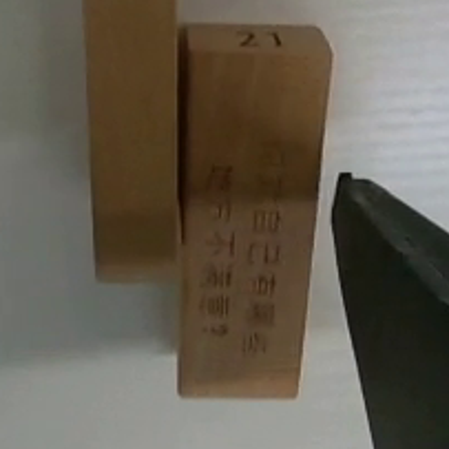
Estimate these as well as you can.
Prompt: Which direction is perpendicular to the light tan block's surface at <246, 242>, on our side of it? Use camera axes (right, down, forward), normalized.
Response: [0.05, 0.52, -0.85]

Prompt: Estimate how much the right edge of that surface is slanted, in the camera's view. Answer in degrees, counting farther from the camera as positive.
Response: 5

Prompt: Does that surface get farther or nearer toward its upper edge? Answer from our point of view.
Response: nearer

